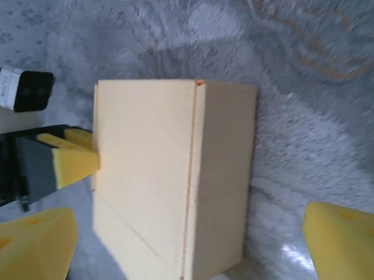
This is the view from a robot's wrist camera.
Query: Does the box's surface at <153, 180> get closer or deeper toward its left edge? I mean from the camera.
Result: deeper
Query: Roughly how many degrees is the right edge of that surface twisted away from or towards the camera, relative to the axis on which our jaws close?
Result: 53° towards
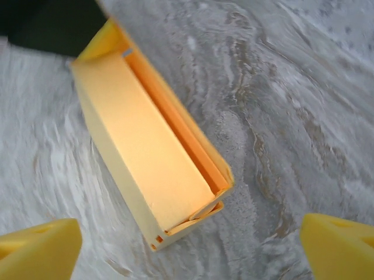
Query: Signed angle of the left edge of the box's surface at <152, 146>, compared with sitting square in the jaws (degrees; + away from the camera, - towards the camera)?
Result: -7
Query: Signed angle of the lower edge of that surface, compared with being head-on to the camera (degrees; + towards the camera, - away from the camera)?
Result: 21
